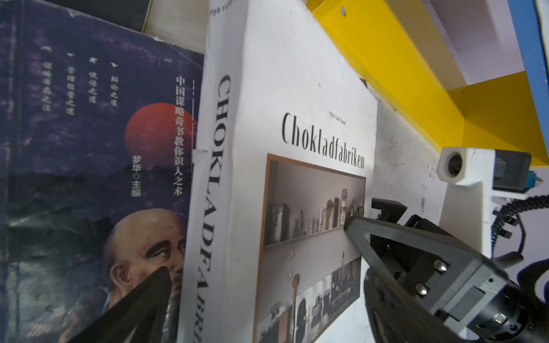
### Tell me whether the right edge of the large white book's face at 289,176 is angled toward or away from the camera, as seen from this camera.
Away.

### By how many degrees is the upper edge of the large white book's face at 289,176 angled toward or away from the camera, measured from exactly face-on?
6° toward.

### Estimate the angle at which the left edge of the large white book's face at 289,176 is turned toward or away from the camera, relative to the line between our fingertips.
43° toward.

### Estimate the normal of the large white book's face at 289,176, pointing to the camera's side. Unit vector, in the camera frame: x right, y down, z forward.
[0.70, 0.05, -0.71]

